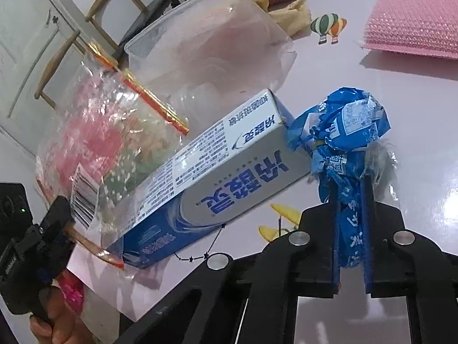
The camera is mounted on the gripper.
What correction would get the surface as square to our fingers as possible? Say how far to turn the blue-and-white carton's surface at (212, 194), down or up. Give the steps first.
Normal (right, down, forward): x=0.07, y=0.72, z=-0.69
Fingers: x=0.42, y=-0.42, z=0.80
Result: Turn it 25° up.
